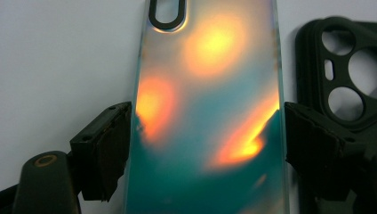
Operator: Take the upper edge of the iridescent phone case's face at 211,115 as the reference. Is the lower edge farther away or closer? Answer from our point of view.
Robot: closer
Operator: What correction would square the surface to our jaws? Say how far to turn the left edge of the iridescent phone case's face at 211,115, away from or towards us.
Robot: turn it 3 degrees towards us
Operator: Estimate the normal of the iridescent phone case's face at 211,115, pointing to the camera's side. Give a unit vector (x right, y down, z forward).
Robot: (-0.05, -0.19, -0.98)
